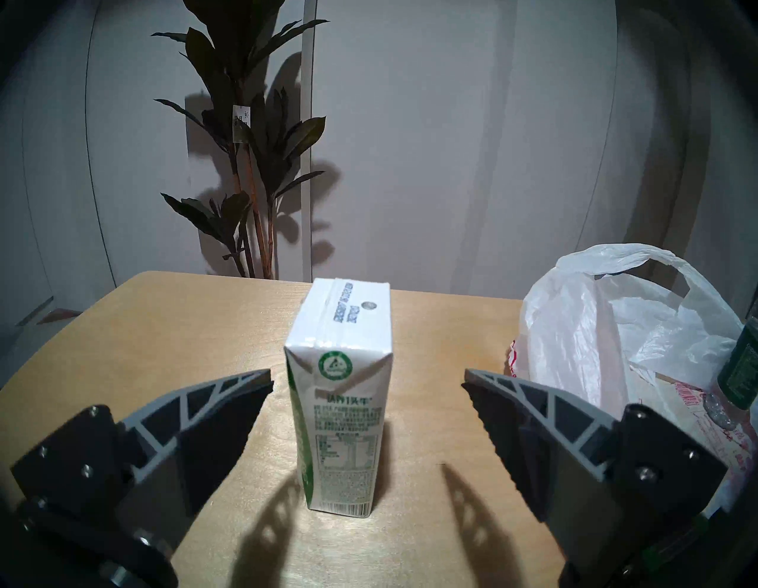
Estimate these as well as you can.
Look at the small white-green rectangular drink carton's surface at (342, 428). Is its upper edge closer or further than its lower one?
Closer
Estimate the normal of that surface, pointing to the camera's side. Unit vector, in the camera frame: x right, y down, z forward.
x=0.01, y=0.47, z=-0.88
